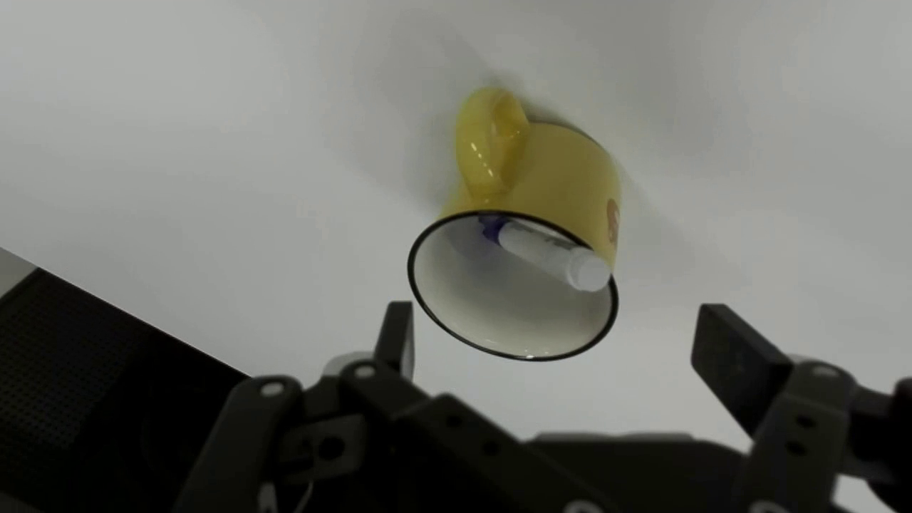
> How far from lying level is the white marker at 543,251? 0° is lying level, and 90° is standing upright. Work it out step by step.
Ends: right 608,282; left 481,221
Axis, left to right (right, down, forward): (0.22, 0.19, -0.96)
Up: (-0.29, 0.68, -0.67)
Result: 45°
